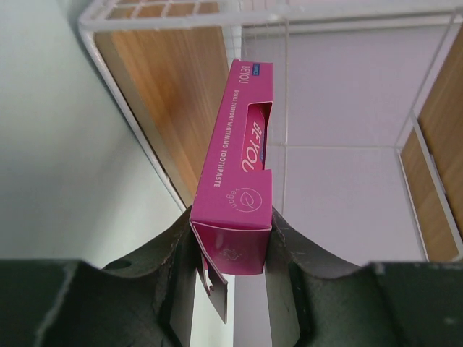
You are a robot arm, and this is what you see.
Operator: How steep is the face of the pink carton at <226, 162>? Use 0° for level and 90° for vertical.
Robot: 80 deg
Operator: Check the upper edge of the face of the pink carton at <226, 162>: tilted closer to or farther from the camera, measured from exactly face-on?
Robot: farther
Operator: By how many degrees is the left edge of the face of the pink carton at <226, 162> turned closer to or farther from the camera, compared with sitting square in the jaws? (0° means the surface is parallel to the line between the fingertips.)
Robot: 4 deg closer
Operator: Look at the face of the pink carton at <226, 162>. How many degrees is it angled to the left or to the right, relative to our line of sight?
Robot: 3 deg right
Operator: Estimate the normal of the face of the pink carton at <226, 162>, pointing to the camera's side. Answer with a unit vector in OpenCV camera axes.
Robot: x=0.05, y=-0.70, z=-0.71
